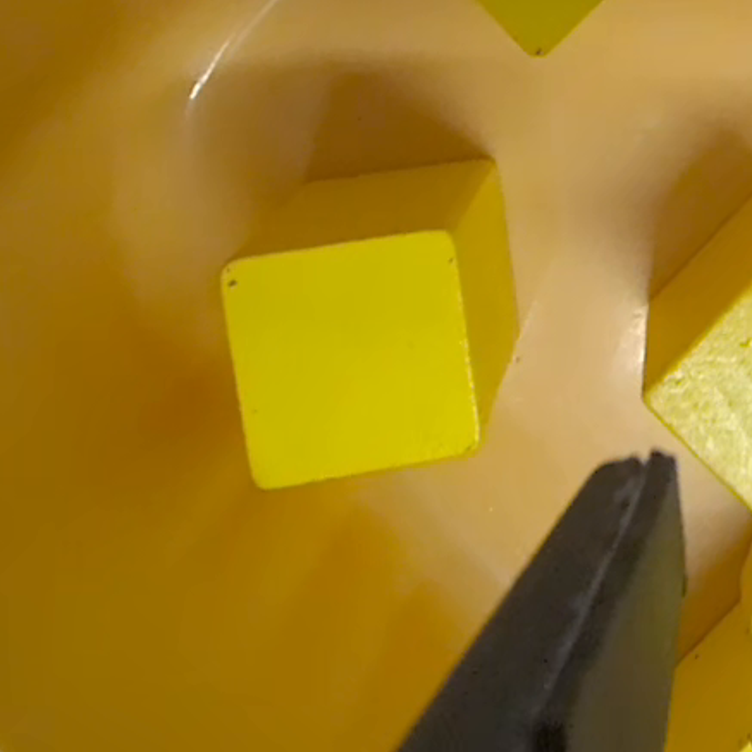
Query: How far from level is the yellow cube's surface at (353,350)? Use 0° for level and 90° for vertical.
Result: 1°
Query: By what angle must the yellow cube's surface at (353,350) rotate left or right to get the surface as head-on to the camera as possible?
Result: turn it right by 13°
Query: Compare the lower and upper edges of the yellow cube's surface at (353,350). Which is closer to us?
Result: upper
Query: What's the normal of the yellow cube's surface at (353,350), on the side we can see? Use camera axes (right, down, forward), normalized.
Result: [-0.19, 0.43, -0.88]
